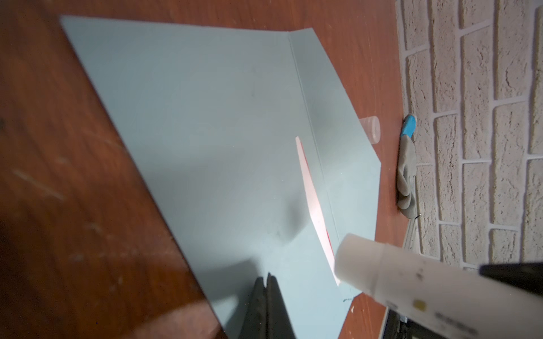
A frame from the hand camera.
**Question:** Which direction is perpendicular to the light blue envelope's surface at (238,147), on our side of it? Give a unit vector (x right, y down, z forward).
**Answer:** (0.73, -0.05, -0.68)

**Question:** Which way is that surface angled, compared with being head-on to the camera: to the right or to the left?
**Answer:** Right.

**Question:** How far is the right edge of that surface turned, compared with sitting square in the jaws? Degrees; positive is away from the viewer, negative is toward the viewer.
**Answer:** 45

